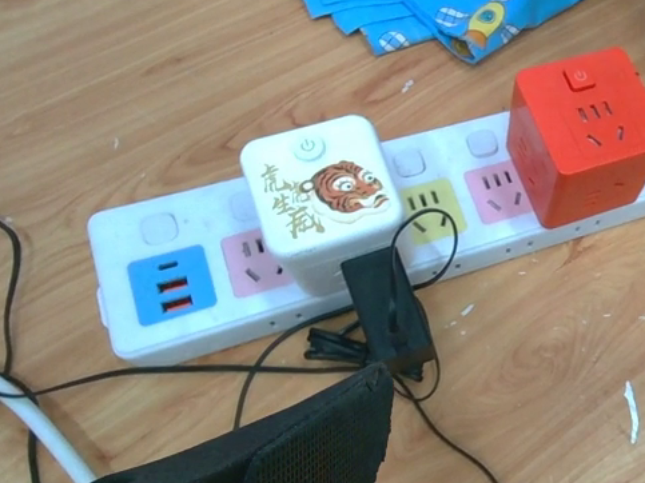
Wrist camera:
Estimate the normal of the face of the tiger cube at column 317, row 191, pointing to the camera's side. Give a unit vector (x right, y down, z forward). [-0.22, -0.38, -0.90]
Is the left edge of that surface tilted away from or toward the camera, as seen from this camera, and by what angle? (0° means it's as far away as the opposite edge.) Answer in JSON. {"direction": "away", "degrees": 14}
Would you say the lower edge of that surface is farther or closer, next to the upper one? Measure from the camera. Closer
